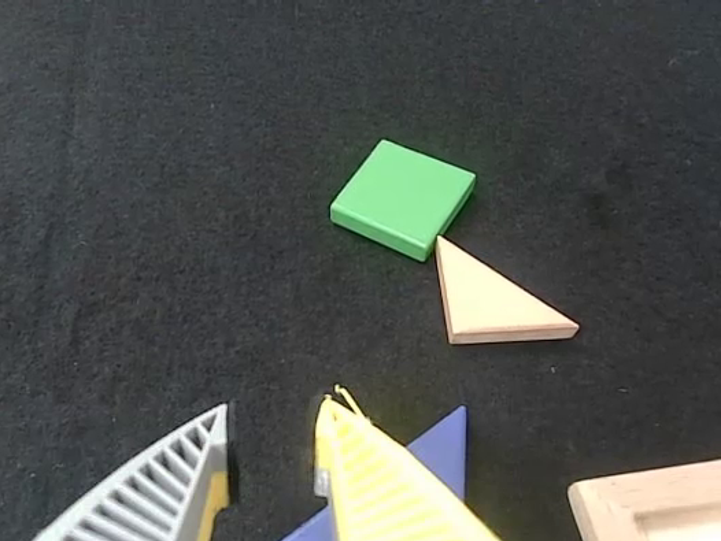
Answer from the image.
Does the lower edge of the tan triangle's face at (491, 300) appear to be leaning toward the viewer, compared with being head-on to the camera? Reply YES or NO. YES
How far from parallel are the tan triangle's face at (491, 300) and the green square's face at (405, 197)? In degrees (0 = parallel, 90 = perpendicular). 2°.
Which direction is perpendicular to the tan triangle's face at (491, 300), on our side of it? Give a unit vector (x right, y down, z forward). [0.02, -0.54, -0.84]
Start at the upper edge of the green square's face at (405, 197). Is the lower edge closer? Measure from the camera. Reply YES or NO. YES
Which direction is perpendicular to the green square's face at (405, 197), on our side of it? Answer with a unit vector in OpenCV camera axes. [0.01, -0.56, -0.83]
